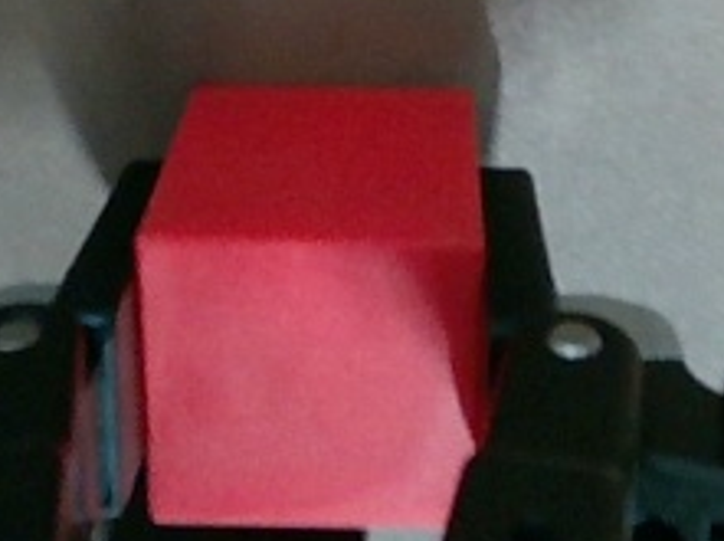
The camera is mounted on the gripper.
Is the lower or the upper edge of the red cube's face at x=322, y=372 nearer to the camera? the upper edge
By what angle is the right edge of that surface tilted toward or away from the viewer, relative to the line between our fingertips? away from the viewer by 1°
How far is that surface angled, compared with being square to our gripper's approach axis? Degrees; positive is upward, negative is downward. -3
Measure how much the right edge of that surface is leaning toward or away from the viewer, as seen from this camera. toward the viewer by 2°
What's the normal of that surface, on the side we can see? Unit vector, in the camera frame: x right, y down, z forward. [-0.01, 0.47, -0.88]
